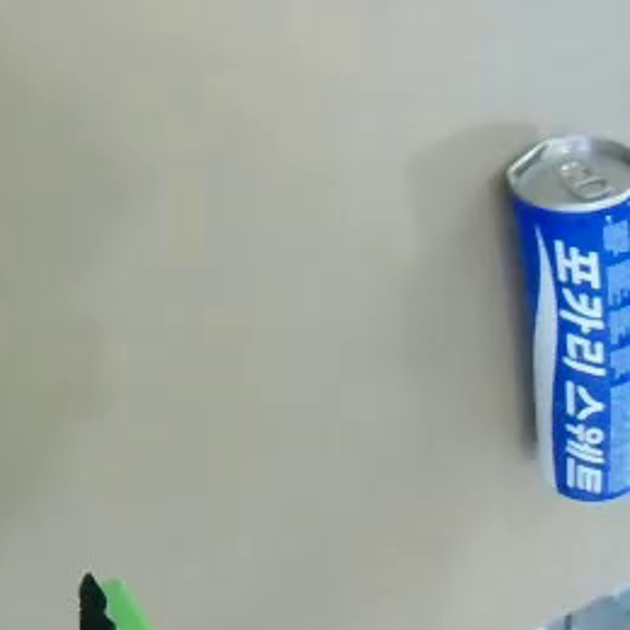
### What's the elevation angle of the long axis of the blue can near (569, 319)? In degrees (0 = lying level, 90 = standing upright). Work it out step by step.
Ends: upper (546, 138); lower (573, 503)
Axis, lower to upper (right, down, forward): (-0.21, -0.88, -0.43)
Up: (0.58, 0.33, -0.74)
Result: 5°

